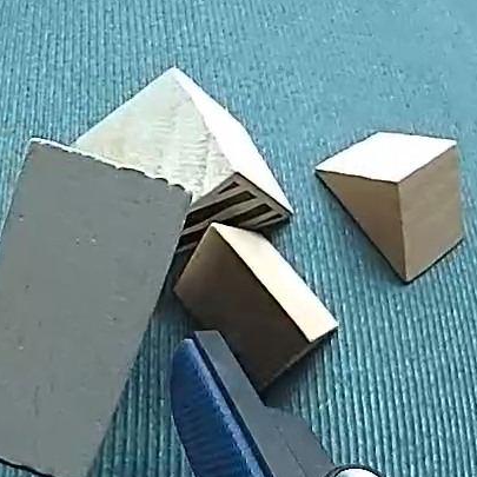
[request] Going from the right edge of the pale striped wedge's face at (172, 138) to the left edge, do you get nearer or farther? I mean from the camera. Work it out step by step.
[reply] Normal (right, down, forward): [-0.34, -0.22, -0.91]
Result: farther
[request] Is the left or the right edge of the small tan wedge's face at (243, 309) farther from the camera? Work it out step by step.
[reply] Normal (right, down, forward): [-0.62, 0.43, -0.66]
Result: left
